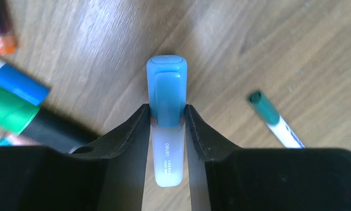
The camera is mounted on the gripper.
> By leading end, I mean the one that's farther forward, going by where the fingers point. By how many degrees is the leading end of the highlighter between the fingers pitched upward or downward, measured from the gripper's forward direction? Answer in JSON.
{"direction": "up", "degrees": 73}
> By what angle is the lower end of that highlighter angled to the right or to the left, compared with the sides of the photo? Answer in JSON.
{"direction": "right", "degrees": 1}
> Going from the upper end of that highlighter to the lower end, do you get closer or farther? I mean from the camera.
farther
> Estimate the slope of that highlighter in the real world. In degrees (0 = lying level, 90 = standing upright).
0°
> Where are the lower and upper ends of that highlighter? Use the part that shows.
(168,186) and (167,55)
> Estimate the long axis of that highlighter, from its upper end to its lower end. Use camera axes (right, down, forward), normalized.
x=-0.01, y=0.77, z=0.63
